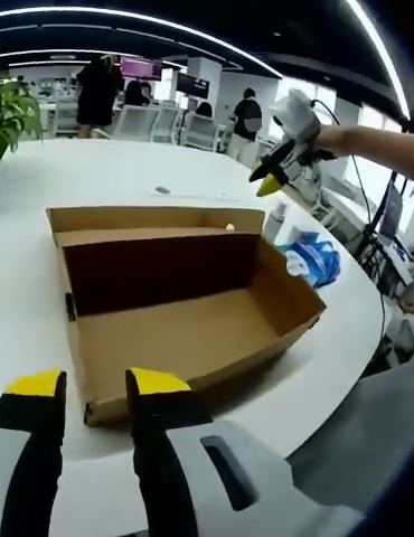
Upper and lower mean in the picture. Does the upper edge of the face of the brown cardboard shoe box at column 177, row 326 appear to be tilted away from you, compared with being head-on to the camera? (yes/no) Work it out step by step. Normal (right, down, forward): (0.38, -0.70, -0.61)
Result: yes
